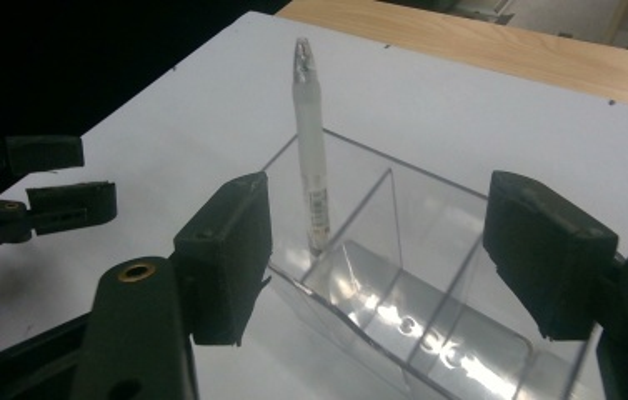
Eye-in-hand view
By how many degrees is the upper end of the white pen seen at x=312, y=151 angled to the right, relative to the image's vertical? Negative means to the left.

-4

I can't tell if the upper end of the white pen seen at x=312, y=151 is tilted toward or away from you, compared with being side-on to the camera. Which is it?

Toward.

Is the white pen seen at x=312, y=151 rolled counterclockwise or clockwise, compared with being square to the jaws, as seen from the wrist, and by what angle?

2 degrees CCW.

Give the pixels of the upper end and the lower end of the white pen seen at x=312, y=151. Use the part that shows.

x=303, y=38 and x=320, y=255

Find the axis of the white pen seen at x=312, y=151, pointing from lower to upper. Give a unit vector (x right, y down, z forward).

(-0.07, -0.91, -0.41)

